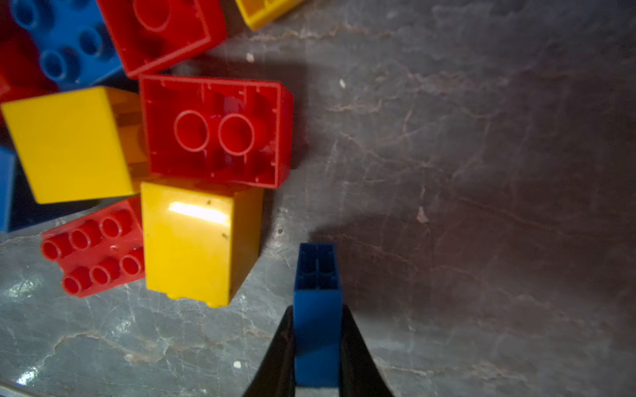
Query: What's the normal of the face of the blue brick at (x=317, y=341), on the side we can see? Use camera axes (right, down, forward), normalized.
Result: x=0.03, y=0.23, z=-0.97
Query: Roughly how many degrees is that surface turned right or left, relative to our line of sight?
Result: Right by 2 deg
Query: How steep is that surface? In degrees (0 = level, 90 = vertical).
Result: 6 deg
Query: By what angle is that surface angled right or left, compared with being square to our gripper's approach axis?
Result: Right by 1 deg
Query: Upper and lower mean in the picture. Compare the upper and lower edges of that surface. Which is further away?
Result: Lower
